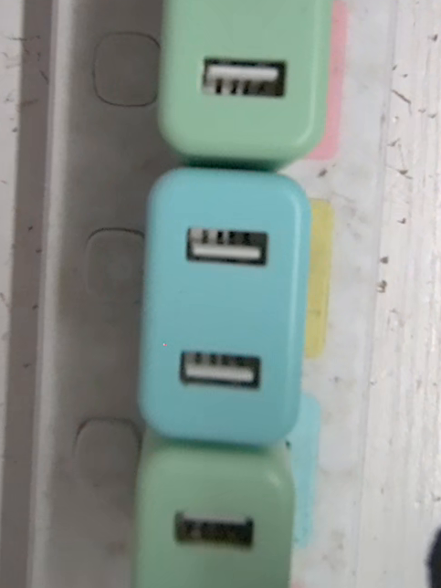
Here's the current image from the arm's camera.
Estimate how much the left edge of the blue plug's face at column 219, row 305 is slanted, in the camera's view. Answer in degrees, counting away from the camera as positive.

-2

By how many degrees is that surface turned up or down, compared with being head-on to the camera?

down by 11°

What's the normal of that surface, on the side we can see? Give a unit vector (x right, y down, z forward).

x=0.03, y=0.17, z=-0.99

